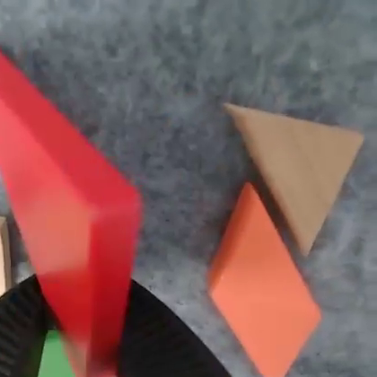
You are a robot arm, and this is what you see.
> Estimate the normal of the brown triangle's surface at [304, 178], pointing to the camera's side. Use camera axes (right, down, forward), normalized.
(0.08, 0.31, -0.95)
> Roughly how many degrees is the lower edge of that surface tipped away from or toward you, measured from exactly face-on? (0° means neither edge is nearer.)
Away from me by 18 degrees
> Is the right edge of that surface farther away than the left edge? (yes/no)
Yes
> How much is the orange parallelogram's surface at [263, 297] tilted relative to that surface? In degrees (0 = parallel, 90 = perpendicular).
8 degrees
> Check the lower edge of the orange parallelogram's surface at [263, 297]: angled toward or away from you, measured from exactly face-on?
Away from me
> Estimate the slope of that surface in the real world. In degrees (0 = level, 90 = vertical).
1 degree
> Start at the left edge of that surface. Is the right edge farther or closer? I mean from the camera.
Farther
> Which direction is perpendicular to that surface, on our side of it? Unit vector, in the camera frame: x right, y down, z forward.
(0.21, 0.36, -0.91)
